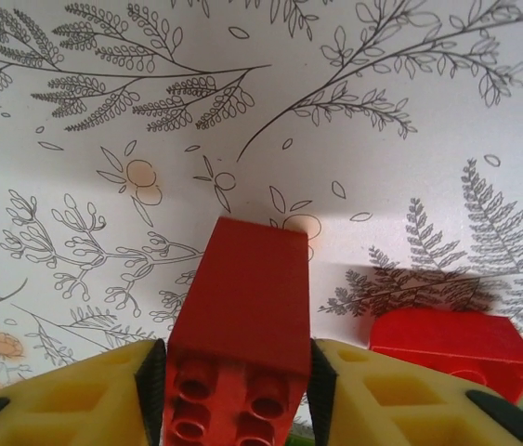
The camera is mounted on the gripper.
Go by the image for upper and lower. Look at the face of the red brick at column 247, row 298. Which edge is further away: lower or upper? Upper
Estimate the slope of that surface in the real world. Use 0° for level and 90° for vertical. 89 degrees
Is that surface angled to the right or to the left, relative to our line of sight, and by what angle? 12 degrees right
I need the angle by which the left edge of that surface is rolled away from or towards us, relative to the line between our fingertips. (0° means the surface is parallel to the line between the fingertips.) 8 degrees towards
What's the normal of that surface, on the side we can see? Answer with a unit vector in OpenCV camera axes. [0.16, -0.84, -0.51]
